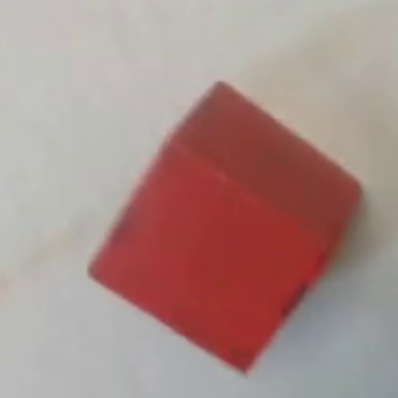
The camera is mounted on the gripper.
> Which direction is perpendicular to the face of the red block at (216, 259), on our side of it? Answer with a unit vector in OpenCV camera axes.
(-0.28, 0.38, -0.88)
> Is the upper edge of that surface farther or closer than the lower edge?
Closer.
